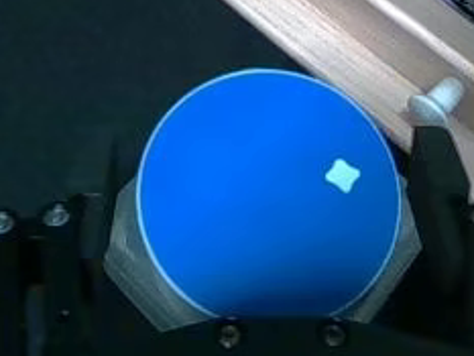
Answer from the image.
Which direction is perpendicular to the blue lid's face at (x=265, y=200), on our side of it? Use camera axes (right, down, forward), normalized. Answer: [-0.03, -0.37, -0.93]
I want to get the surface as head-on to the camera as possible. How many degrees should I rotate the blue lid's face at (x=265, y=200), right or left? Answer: 0°.
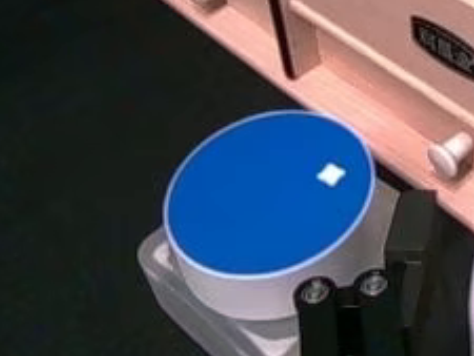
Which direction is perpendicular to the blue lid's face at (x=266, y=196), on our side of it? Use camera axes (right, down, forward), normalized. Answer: [-0.24, -0.63, -0.74]
